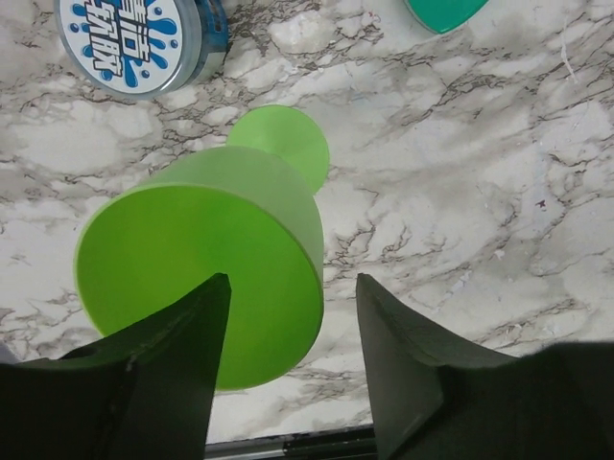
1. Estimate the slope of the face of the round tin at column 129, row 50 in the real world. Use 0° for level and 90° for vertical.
0°.
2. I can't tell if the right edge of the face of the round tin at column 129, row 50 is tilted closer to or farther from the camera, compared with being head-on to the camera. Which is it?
Closer.
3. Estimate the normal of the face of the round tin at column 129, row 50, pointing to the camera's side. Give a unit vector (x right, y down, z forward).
[-0.09, 0.45, -0.89]
